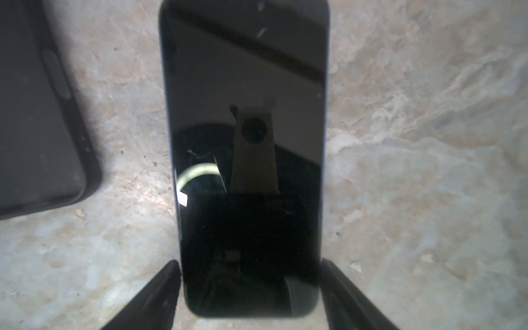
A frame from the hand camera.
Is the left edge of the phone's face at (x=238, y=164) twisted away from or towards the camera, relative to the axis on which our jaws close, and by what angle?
Towards the camera by 1 degree.
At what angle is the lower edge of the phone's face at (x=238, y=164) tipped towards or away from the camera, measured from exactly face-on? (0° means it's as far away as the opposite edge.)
Away from the camera by 7 degrees.
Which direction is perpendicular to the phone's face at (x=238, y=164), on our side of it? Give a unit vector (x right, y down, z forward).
(0.10, 0.13, -0.99)
